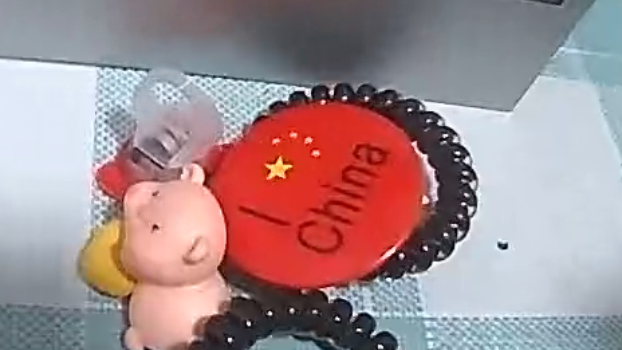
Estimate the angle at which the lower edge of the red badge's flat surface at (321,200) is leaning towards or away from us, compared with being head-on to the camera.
Towards by 27°.
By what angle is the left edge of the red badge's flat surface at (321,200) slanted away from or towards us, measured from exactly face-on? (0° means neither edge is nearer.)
Away by 4°.
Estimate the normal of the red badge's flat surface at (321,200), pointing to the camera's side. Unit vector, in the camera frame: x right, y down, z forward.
(-0.07, -0.48, -0.87)
